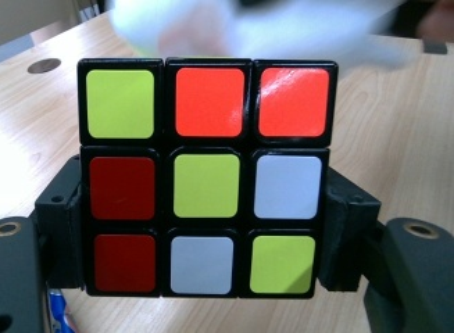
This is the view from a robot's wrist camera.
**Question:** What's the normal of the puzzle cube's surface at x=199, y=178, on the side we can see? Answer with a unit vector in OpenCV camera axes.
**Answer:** x=0.18, y=0.14, z=-0.97

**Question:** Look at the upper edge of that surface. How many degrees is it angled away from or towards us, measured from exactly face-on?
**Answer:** 10° towards us.

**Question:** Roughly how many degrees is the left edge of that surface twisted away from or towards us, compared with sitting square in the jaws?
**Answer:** 2° away from us.

